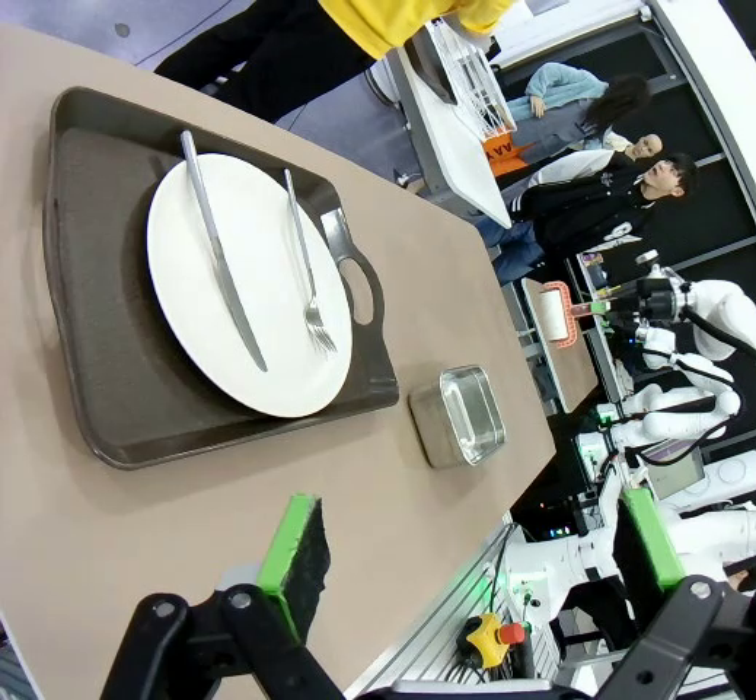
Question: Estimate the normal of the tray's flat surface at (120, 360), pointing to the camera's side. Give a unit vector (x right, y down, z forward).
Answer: x=0.78, y=-0.32, z=-0.54

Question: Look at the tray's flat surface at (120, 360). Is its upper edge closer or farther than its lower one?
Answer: farther

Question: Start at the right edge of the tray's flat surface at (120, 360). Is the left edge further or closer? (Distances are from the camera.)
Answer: closer

